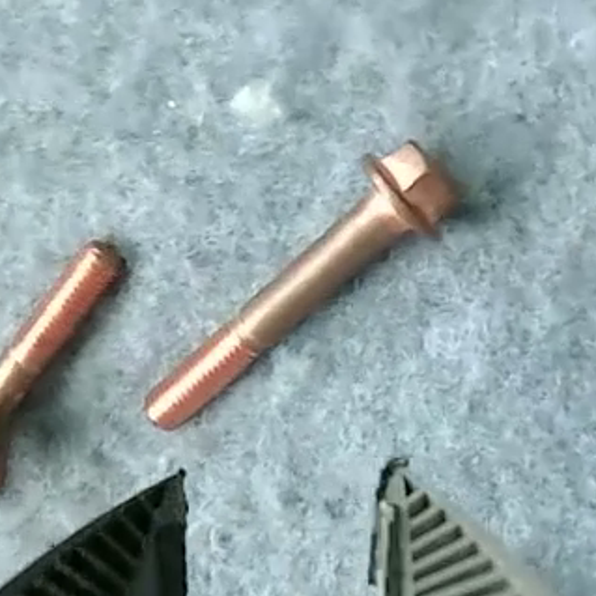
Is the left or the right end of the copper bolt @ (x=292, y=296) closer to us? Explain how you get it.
Ends: right (x=440, y=164); left (x=152, y=421)
Axis, left to right (right, down, forward): [0.72, -0.64, -0.27]
Result: right
